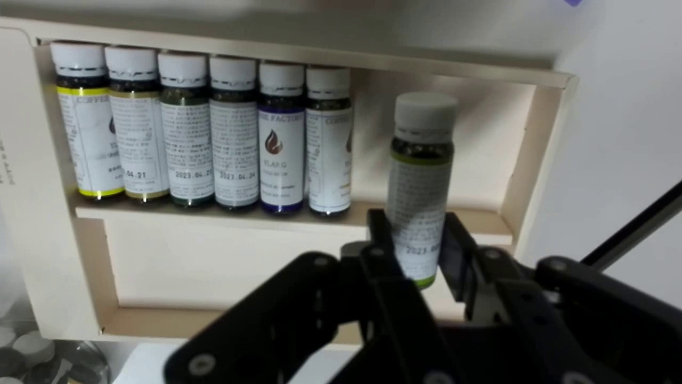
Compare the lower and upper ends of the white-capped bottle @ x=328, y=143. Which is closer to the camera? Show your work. Ends: upper x=326, y=66; lower x=330, y=216
Axis, lower to upper (right, down, forward): (-0.01, -0.92, -0.40)
Result: The upper end.
